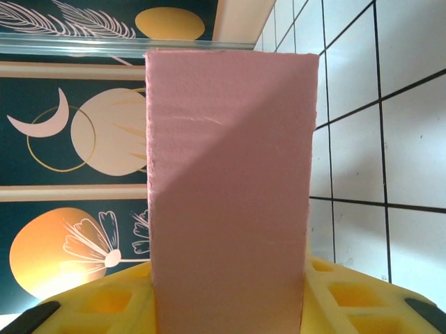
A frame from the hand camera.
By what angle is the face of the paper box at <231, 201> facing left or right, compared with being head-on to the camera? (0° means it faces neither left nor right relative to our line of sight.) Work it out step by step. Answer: Normal (right, down, forward): (0.03, 0.15, -0.99)
Result: right by 4°
